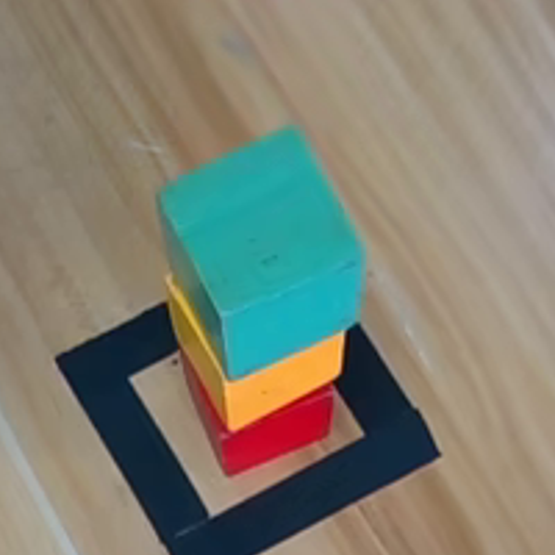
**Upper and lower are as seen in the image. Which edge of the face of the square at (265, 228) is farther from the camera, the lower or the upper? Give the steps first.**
Normal (right, down, forward): (-0.01, -0.45, -0.89)
Result: upper

